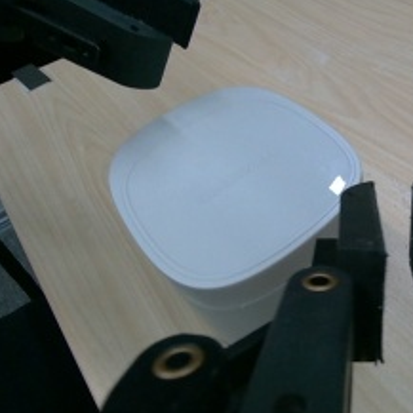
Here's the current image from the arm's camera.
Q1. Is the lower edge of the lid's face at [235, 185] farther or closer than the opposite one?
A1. closer

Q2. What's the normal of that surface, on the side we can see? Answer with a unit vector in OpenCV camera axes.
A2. (-0.34, -0.61, -0.71)

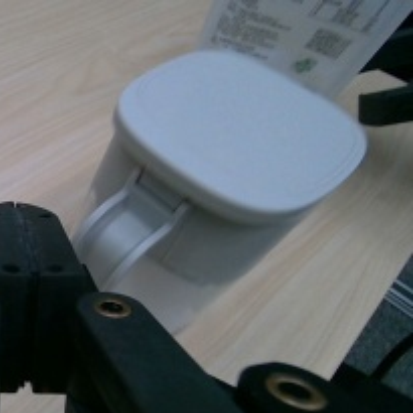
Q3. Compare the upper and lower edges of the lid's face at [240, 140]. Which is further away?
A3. the upper edge

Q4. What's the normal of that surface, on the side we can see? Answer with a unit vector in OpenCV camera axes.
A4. (0.44, -0.63, -0.65)

